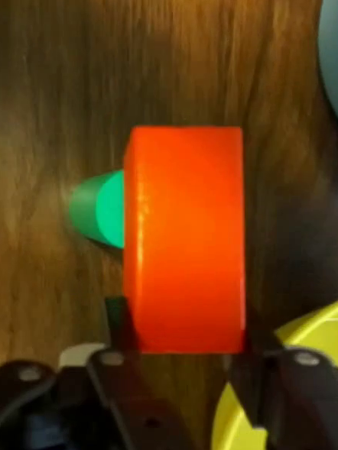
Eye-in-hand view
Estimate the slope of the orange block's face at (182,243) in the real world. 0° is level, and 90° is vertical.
17 degrees
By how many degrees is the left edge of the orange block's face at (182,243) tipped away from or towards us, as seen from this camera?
towards us by 8 degrees
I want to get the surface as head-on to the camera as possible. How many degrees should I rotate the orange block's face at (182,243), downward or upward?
turn it downward by 5 degrees
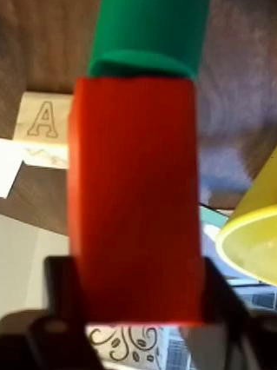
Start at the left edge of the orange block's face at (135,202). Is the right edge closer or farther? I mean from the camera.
farther
